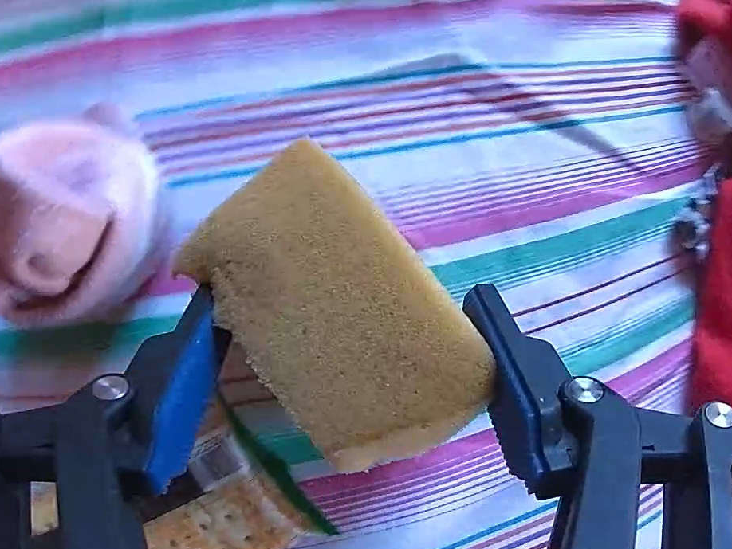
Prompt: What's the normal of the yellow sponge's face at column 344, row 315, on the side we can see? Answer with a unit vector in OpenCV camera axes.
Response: (-0.10, -0.23, -0.97)

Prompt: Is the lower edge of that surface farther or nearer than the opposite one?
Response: nearer

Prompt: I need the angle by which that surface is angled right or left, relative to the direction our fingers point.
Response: 11 degrees left

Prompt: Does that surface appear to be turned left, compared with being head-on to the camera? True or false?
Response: true

